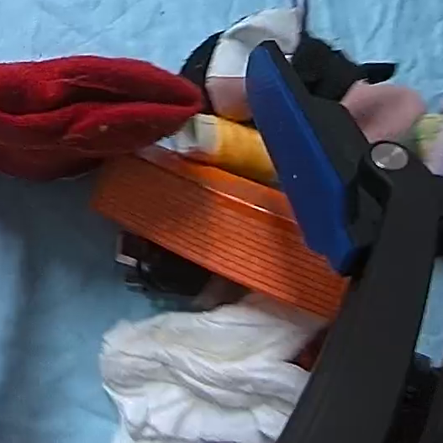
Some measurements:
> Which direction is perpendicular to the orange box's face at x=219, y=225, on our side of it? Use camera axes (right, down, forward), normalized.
[-0.40, 0.18, -0.90]
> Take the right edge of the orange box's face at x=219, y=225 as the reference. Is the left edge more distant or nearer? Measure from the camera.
More distant.
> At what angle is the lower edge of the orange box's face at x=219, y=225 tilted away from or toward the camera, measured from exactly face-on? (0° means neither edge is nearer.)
12 deg away from the camera.
